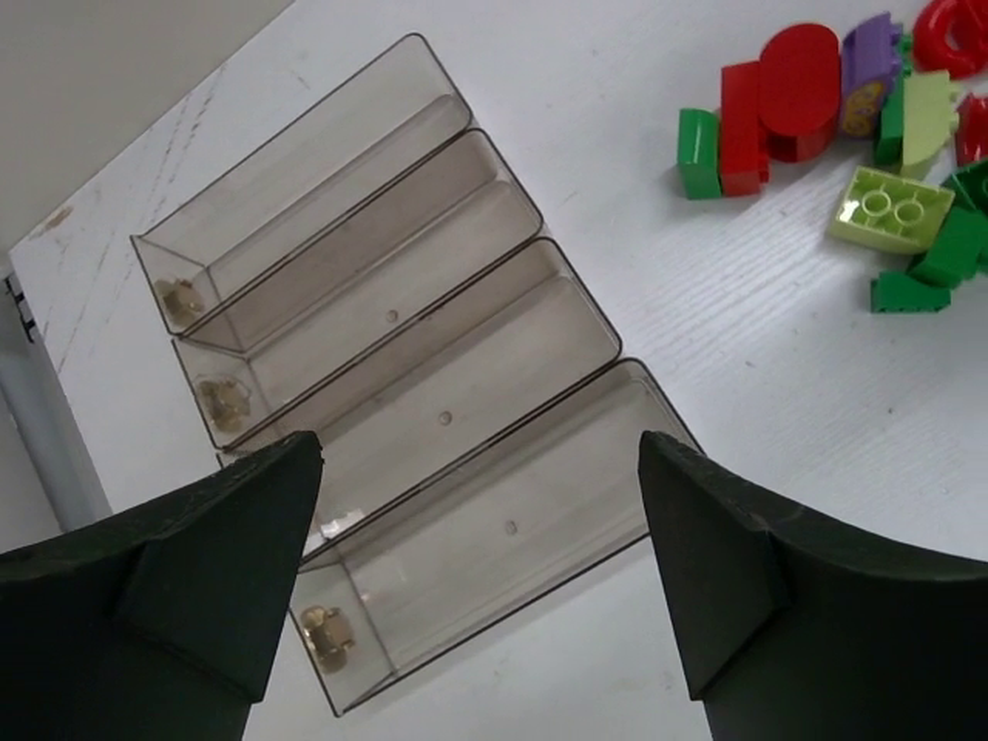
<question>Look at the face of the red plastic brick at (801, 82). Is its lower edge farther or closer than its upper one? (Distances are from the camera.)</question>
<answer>closer</answer>
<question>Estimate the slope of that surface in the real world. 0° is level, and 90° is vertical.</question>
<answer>9 degrees</answer>
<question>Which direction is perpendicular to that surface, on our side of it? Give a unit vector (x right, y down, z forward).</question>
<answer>x=-0.42, y=-0.16, z=-0.89</answer>
